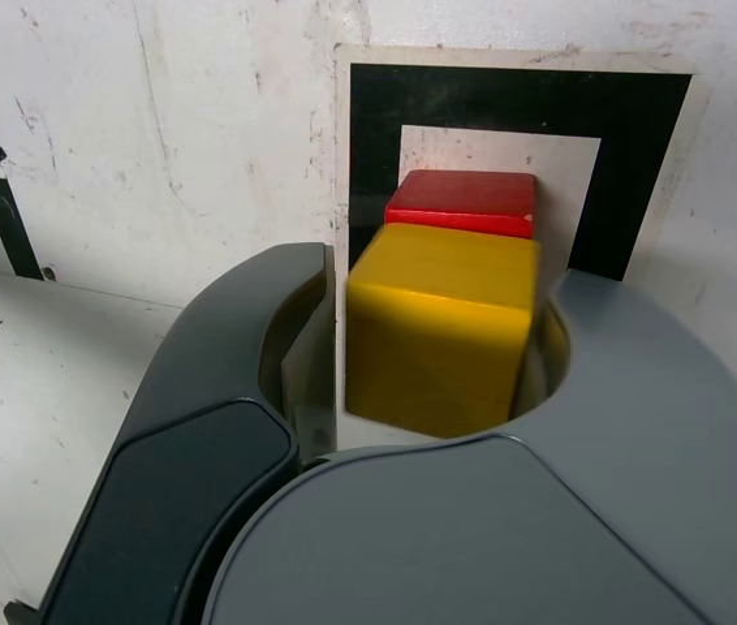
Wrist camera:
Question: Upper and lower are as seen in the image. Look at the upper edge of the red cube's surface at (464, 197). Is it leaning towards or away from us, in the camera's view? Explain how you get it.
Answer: Normal (right, down, forward): (0.00, -0.84, -0.54)
Result: Away from us.

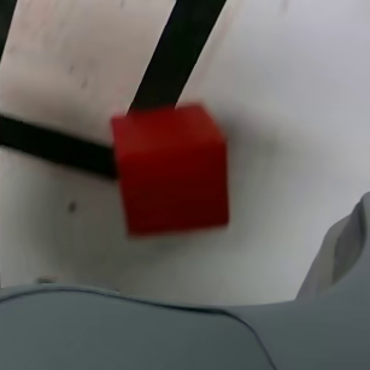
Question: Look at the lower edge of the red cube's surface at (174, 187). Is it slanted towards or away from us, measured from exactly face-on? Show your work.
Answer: Normal (right, down, forward): (0.19, 0.45, -0.88)
Result: Away from us.

